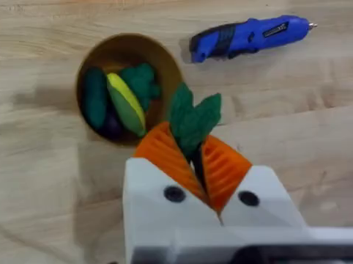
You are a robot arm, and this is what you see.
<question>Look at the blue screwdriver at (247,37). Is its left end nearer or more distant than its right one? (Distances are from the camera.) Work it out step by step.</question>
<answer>Ends: left (189,47); right (316,25)
Axis, right to left (right, down, forward): (-0.91, 0.21, -0.35)
Result: nearer</answer>
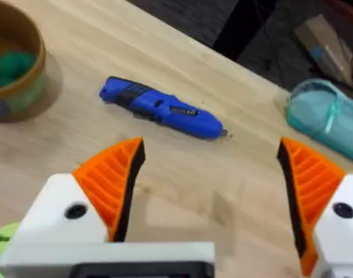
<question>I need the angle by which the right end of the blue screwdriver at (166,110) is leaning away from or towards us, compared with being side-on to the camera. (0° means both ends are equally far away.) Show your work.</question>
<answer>Ends: right (226,134); left (102,85)
Axis, left to right (right, down, forward): (0.93, 0.36, 0.07)
Result: 0°</answer>
